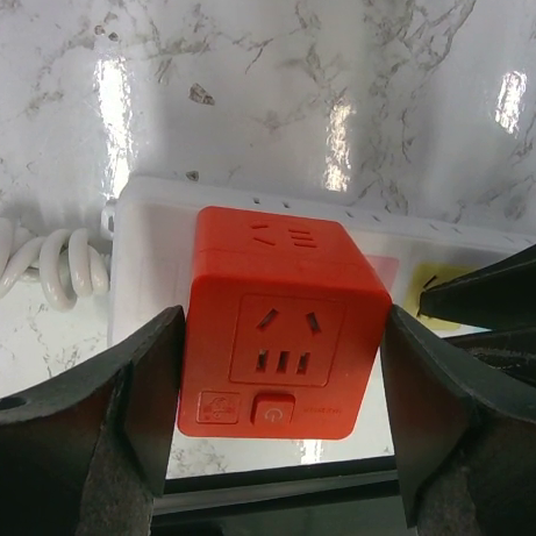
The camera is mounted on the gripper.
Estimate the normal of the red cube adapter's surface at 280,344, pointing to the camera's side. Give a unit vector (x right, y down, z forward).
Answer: x=0.12, y=0.40, z=-0.91
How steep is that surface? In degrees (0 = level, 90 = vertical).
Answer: 2°
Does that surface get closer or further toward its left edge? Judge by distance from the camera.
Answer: closer
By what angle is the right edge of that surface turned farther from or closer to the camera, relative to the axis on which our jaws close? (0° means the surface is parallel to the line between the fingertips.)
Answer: farther by 10°
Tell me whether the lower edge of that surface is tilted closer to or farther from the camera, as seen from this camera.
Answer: farther
